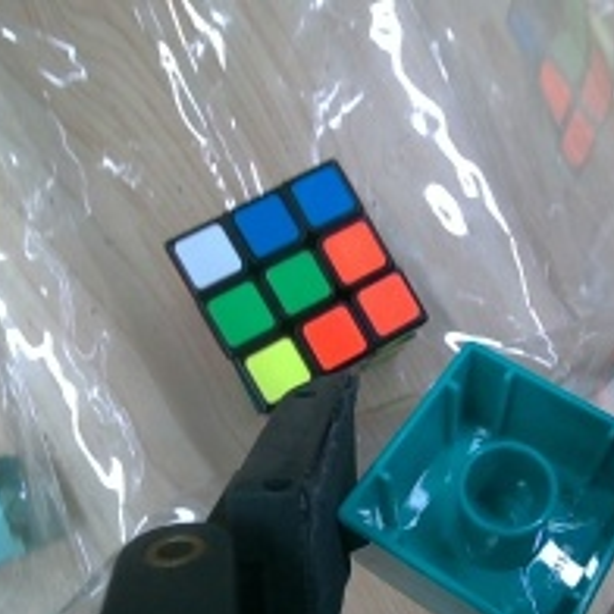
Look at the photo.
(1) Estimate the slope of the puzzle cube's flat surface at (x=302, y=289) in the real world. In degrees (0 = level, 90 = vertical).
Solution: 1°.
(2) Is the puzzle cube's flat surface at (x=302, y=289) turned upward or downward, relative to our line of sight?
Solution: Up.
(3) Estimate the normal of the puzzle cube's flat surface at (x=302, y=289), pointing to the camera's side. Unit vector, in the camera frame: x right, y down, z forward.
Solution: x=0.02, y=-0.18, z=-0.98
